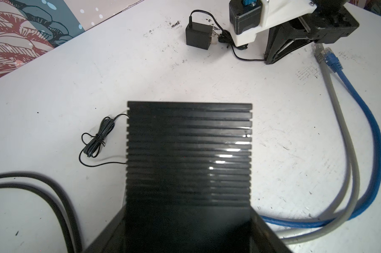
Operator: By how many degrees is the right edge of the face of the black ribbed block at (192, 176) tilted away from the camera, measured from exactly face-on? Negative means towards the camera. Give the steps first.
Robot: Normal (right, down, forward): (0.02, -0.01, -1.00)
Result: 2
